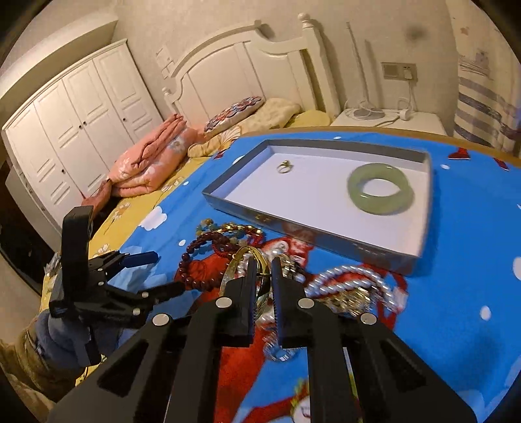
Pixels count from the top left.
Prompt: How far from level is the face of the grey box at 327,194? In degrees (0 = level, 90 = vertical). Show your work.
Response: Normal (right, down, forward): x=-0.35, y=-0.70, z=-0.62
Up: x=-0.34, y=-0.71, z=-0.62
Result: 1 deg

